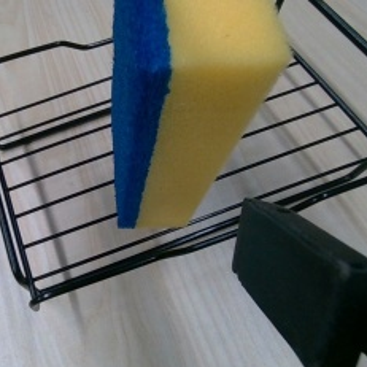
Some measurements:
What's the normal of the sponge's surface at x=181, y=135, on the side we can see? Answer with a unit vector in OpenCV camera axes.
(0.13, 0.89, -0.43)
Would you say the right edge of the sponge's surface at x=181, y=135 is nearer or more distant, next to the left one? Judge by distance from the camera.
more distant
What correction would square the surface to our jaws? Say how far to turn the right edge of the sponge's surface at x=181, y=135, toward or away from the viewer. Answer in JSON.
{"turn": "none", "degrees": 0}
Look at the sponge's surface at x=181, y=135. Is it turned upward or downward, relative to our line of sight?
down
